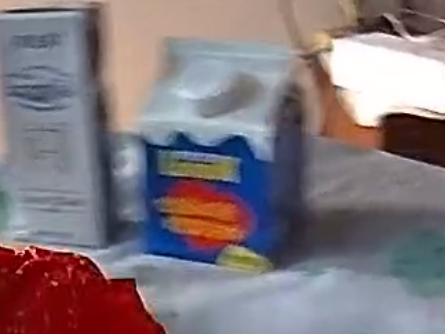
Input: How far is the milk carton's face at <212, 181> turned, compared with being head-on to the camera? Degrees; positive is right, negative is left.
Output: -21
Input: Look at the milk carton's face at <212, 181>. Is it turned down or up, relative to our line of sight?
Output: Down.
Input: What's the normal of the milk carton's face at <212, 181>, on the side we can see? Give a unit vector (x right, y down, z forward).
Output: x=-0.34, y=0.29, z=-0.90
